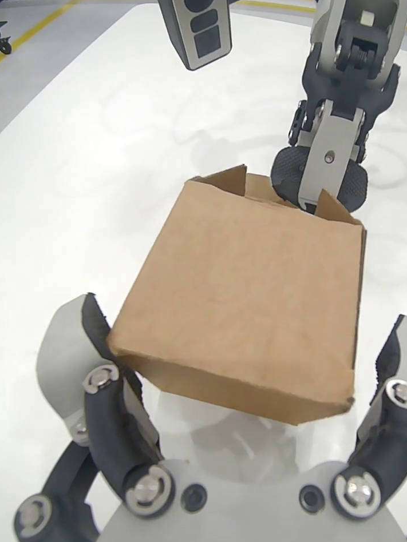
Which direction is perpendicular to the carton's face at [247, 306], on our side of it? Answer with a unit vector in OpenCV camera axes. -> (-0.07, -0.56, -0.83)
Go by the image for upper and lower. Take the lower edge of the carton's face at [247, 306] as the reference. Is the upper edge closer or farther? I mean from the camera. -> Farther.
